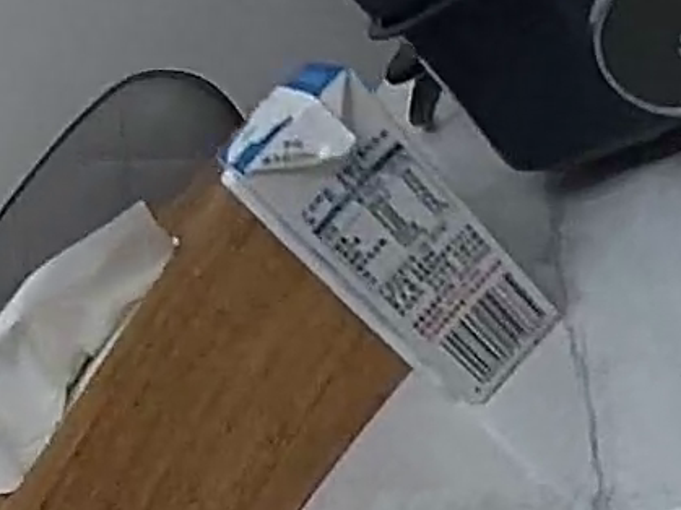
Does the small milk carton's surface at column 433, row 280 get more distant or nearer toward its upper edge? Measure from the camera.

nearer

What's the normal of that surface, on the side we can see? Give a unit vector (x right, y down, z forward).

[0.23, 0.24, -0.94]

